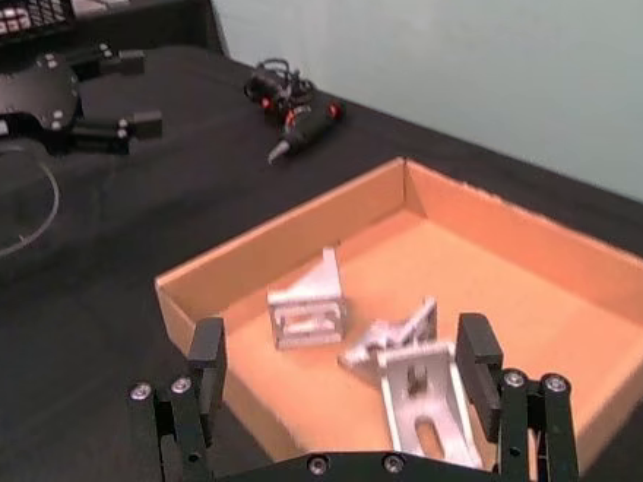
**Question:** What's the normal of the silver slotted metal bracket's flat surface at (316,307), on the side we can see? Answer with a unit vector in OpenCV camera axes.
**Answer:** (0.09, 0.70, -0.71)

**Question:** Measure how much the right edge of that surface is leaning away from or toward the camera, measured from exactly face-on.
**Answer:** 7° away

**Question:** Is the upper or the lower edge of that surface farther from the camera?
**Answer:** Lower

